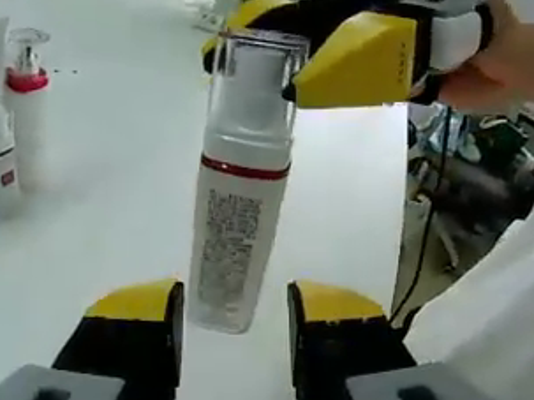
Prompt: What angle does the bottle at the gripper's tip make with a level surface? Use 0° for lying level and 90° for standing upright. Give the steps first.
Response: Ends: upper (258, 30); lower (221, 331)
Axis, lower to upper (right, down, forward): (0.13, -0.89, -0.43)
Up: (0.32, -0.74, -0.59)
Result: 74°

